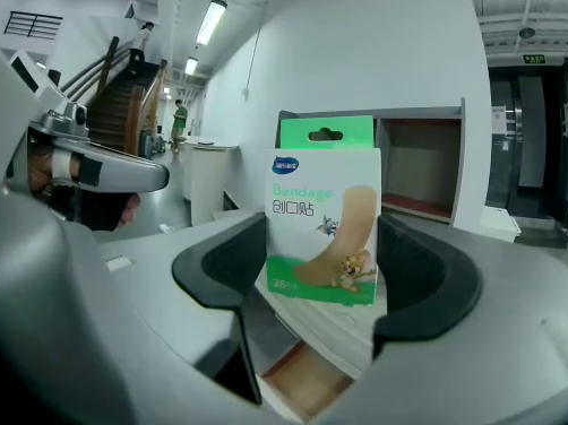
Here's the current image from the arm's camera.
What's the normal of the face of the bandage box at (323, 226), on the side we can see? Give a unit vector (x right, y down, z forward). [-0.35, 0.31, -0.88]
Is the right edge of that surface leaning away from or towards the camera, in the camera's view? Towards
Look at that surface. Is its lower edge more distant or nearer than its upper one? More distant
